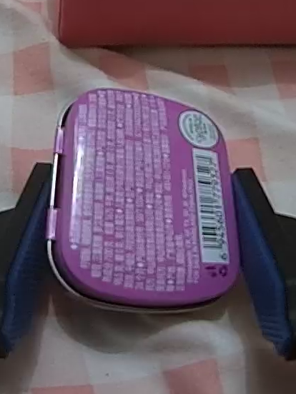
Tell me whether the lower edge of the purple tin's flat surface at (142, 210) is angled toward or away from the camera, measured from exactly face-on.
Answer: toward
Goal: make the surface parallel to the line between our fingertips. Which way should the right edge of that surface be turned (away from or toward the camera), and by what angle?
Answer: turn it 13 degrees toward the camera
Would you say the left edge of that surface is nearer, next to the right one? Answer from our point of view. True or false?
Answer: true
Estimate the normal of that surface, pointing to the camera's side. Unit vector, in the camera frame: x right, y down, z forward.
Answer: (0.26, -0.38, -0.89)
